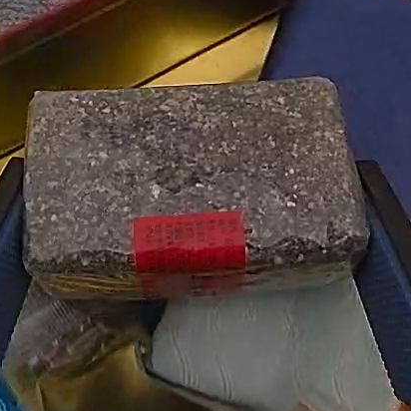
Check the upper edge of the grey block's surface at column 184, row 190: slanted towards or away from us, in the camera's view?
Away
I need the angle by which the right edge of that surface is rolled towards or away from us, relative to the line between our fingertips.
0 degrees
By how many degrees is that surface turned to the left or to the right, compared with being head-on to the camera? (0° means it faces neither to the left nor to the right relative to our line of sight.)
0 degrees
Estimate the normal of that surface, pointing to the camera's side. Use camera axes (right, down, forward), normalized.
[0.03, -0.35, -0.94]
